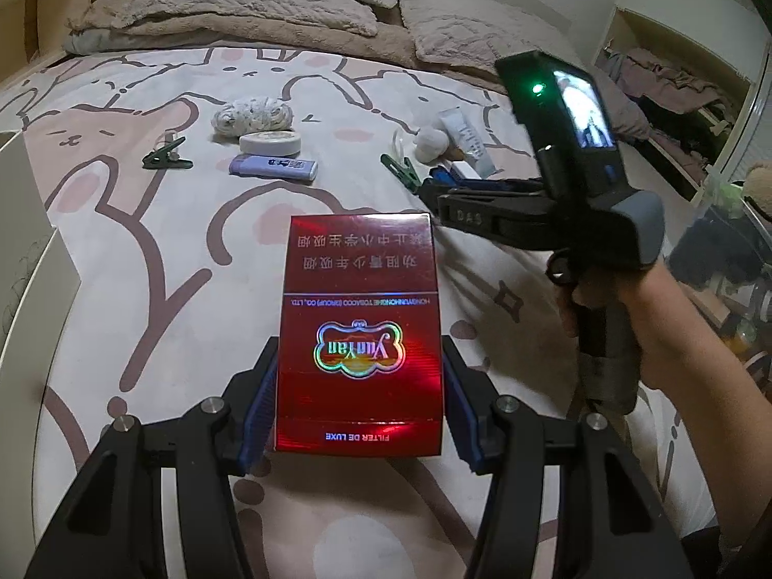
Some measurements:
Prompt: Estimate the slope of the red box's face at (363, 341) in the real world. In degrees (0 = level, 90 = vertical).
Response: 17 degrees

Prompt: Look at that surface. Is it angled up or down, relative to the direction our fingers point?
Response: Up

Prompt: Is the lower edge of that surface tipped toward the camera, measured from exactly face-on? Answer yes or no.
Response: Yes

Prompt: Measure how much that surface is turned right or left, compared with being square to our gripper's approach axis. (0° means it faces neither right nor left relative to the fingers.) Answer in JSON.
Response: {"direction": "left", "degrees": 2}

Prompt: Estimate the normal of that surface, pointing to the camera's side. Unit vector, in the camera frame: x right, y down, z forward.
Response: (0.07, -0.41, -0.91)

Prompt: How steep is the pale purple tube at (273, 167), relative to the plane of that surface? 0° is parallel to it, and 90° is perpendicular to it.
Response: 5 degrees

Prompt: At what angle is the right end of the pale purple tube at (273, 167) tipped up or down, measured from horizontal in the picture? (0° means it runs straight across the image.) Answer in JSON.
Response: {"direction": "down", "degrees": 5}

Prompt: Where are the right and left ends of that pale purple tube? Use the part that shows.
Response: (317, 172) and (229, 164)

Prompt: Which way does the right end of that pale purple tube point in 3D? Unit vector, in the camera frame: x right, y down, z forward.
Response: (0.98, 0.14, 0.10)

